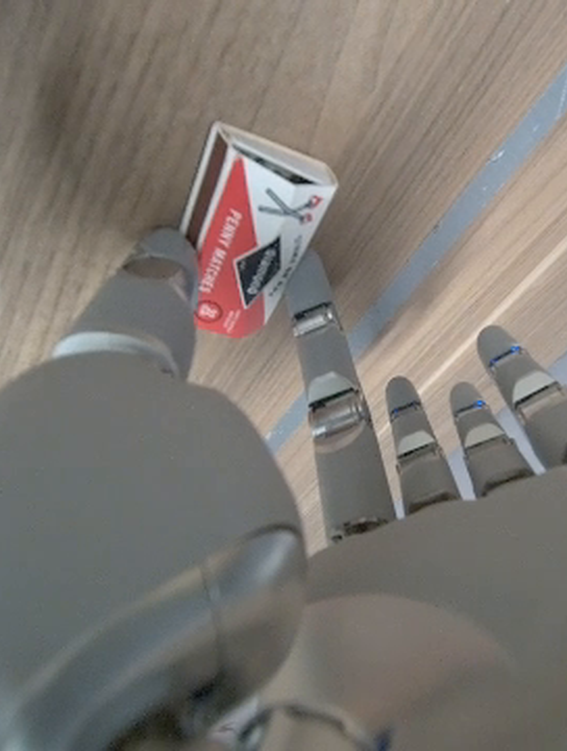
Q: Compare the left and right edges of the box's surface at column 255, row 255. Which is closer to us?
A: The left edge
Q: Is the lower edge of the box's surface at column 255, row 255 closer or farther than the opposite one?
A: Farther
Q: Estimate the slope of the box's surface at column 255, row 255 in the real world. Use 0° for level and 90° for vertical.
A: 6 degrees
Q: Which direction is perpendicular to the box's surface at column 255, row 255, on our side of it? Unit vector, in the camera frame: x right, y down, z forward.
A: (0.34, 0.72, -0.60)
